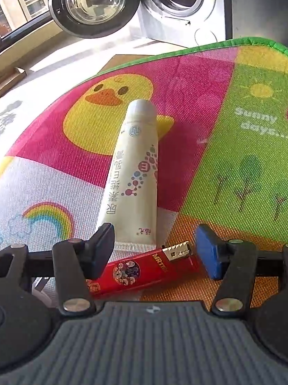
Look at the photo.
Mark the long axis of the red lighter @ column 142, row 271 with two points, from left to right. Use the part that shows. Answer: column 88, row 286 and column 195, row 253
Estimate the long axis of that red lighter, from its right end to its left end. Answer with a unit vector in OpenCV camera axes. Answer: x=-0.95, y=0.32, z=-0.01
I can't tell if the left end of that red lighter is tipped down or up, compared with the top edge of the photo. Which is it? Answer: Down.
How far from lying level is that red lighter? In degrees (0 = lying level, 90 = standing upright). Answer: 2 degrees.
